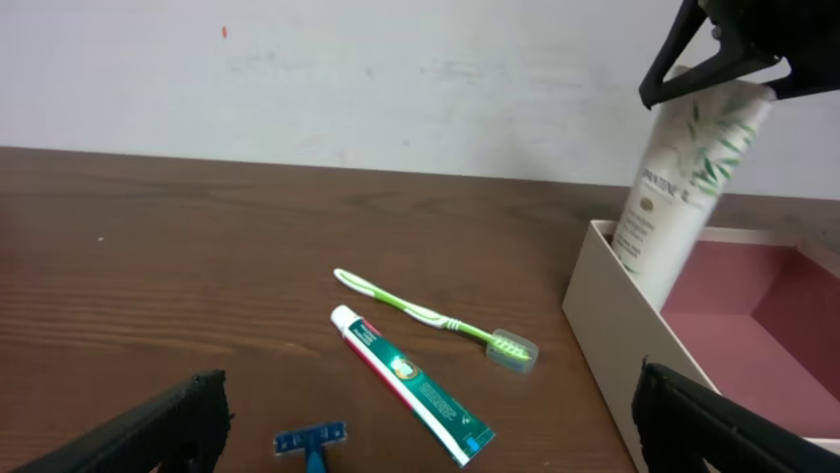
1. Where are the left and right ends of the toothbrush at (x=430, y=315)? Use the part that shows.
(x=332, y=275) and (x=531, y=357)
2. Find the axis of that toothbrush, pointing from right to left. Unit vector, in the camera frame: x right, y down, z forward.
(-0.86, -0.28, 0.42)
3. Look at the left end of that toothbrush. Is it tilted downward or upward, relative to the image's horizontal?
up
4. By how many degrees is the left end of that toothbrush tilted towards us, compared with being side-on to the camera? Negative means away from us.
-21
